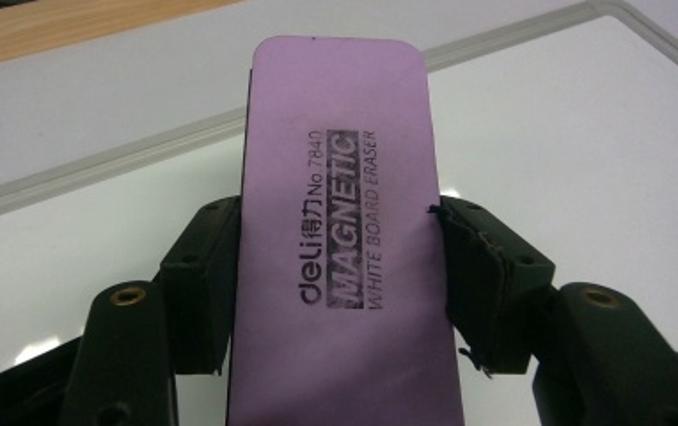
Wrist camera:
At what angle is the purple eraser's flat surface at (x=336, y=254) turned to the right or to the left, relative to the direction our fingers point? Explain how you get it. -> Normal (right, down, forward): x=0.12, y=-0.33, z=-0.93
Fingers: x=-0.09, y=-0.30, z=0.95
Result: 2 degrees right
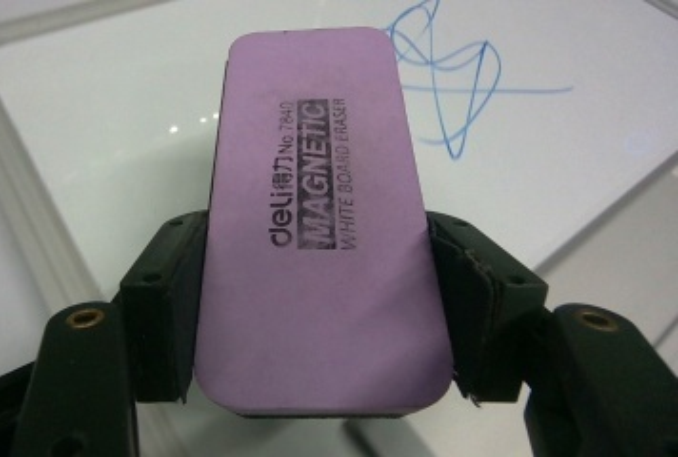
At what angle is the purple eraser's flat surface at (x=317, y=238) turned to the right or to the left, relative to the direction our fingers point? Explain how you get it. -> Normal (right, down, forward): x=0.12, y=-0.42, z=-0.90
Fingers: x=-0.15, y=-0.30, z=0.94
Result: 2 degrees left
